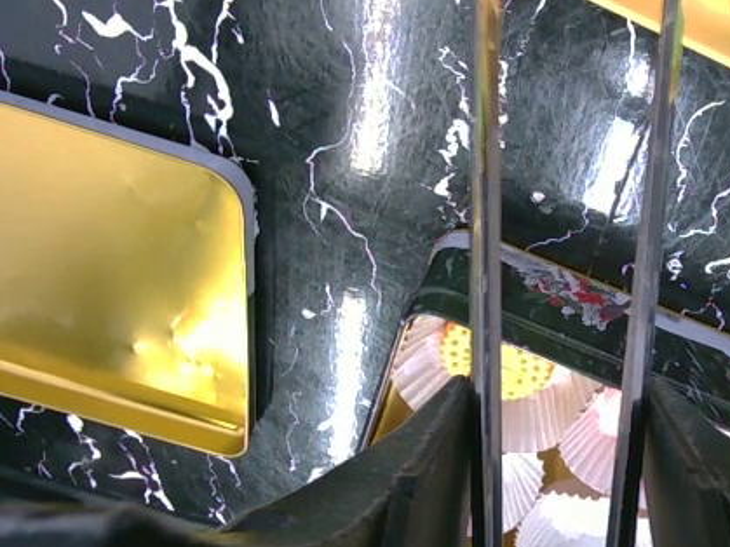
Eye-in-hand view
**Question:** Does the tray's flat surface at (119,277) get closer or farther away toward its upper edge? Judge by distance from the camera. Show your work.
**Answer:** Normal (right, down, forward): (-0.35, 0.57, -0.75)
Result: Closer

